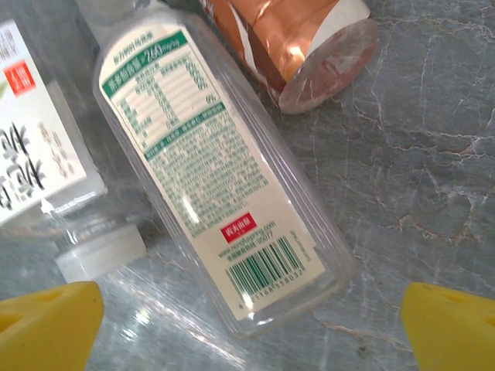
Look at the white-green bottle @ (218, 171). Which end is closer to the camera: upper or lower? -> lower
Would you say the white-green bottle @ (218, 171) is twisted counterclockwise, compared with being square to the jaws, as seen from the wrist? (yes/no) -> yes
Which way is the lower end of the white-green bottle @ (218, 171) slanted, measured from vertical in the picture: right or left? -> right
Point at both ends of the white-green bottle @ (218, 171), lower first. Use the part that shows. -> (299, 315) and (130, 13)
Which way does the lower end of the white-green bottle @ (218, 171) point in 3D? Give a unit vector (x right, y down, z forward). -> (0.49, 0.86, -0.12)
